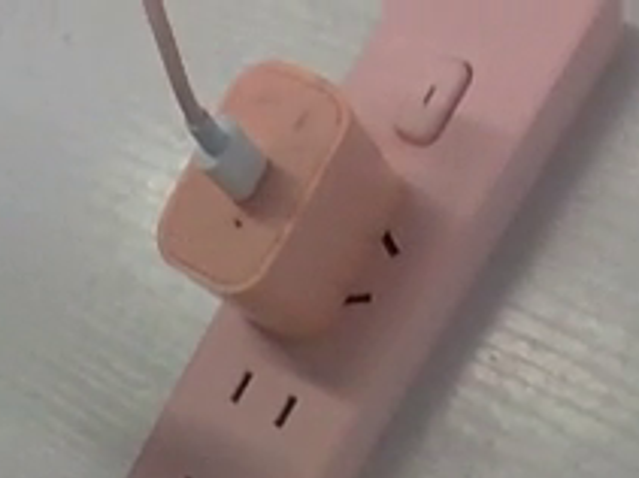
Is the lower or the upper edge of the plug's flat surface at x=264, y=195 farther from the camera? The upper edge
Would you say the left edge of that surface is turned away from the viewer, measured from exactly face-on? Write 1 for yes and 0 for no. 1
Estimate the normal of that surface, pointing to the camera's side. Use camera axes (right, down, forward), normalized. (-0.30, -0.31, -0.90)
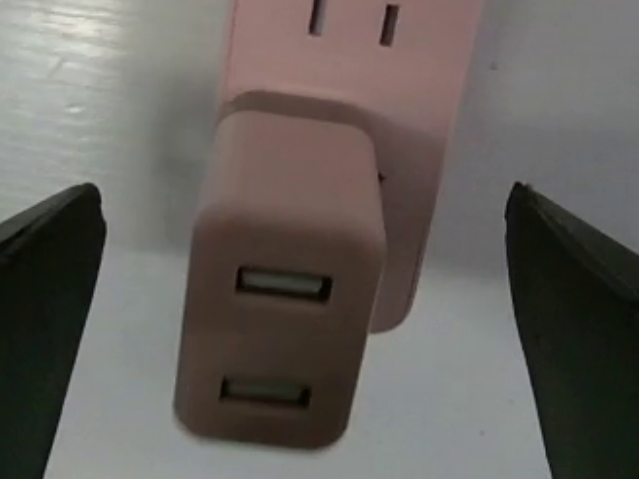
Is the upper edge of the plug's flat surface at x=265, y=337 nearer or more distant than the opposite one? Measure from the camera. Nearer
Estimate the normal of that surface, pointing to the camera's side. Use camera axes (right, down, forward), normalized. (0.02, 0.47, -0.88)
